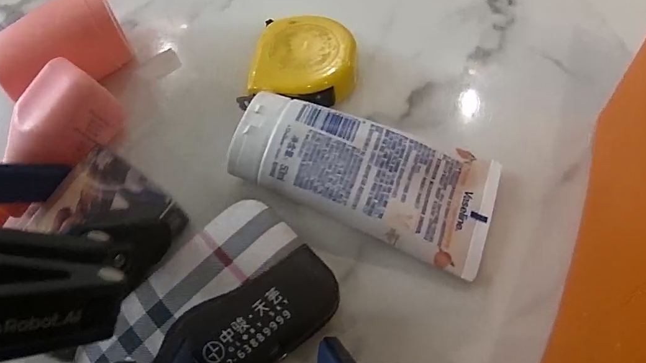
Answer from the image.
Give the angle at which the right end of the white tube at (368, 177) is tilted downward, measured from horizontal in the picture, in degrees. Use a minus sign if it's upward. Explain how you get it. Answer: Ends: right (493, 236); left (239, 122)
Result: 24
